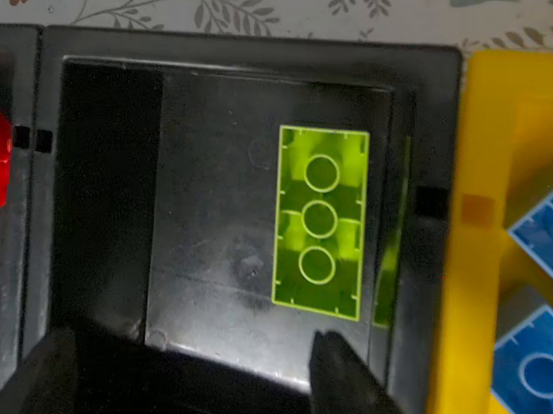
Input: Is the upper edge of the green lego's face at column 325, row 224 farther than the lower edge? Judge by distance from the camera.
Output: No.
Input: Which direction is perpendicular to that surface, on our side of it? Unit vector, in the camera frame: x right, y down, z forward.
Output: [-0.18, 0.21, -0.96]
